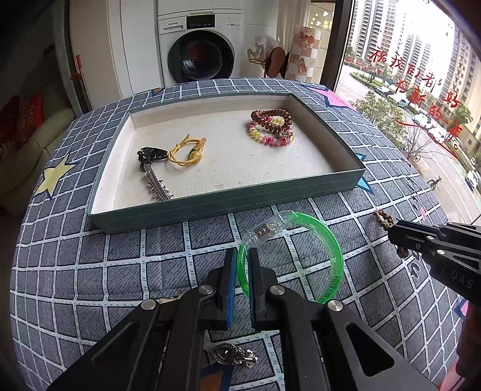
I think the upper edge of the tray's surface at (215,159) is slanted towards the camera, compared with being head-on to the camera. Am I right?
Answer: No.
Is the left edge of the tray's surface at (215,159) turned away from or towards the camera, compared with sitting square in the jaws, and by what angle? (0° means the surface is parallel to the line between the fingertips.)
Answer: Towards the camera by 1 degree.
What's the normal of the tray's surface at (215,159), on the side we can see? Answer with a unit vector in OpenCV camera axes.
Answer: [0.03, -0.61, -0.79]
